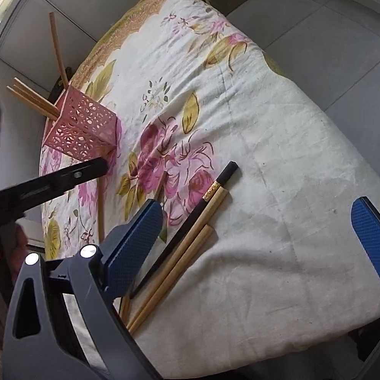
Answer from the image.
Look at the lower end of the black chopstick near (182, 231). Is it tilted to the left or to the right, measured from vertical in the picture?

Left.

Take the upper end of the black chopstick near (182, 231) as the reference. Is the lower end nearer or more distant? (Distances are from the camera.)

More distant.

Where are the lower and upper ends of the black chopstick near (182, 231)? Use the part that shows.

(131, 298) and (234, 162)

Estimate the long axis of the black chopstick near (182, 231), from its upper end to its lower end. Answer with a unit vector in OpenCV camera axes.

[-0.56, 0.76, 0.32]

